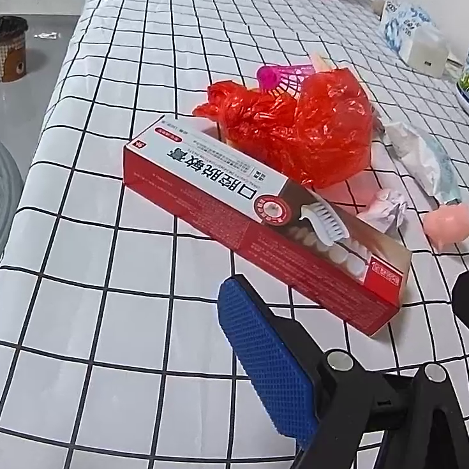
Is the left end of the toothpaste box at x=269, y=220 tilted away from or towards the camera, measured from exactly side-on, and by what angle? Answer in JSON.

{"direction": "away", "degrees": 4}

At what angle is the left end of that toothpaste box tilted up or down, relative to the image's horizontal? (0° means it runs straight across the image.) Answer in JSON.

{"direction": "up", "degrees": 30}

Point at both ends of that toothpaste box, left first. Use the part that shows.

x=127, y=142 and x=402, y=302

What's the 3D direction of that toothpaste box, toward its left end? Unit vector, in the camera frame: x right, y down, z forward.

[-0.86, -0.50, 0.12]

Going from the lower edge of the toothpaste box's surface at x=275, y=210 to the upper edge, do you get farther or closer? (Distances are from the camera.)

farther

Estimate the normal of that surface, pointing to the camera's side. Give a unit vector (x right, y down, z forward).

[0.27, -0.61, -0.74]

